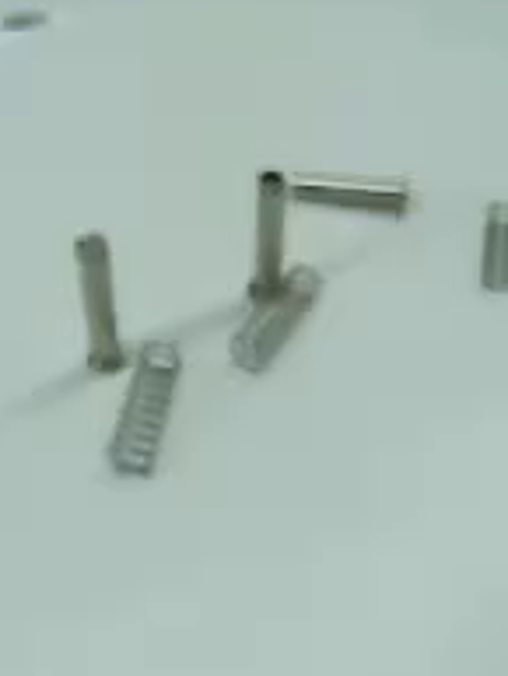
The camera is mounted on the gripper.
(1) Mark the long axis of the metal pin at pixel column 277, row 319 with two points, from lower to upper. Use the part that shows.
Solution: column 238, row 365 and column 315, row 272
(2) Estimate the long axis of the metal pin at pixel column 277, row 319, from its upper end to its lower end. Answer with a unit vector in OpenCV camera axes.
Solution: (-0.48, 0.57, -0.67)
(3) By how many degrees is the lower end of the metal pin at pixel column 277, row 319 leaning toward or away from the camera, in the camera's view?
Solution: 44 deg toward
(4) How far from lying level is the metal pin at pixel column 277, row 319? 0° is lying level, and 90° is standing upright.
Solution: 4 deg
